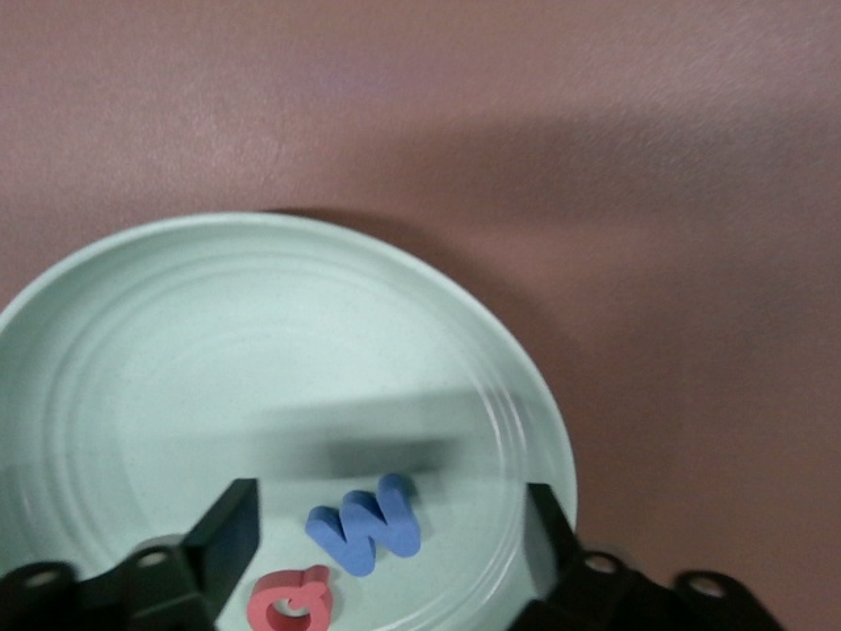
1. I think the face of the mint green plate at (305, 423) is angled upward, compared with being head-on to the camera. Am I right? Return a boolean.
False
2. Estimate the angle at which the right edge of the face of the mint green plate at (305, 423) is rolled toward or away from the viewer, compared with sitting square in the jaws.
Toward by 1°
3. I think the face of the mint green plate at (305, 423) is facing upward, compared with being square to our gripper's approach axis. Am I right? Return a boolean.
False
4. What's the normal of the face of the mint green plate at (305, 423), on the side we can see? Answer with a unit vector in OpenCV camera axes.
[-0.02, 0.29, -0.96]
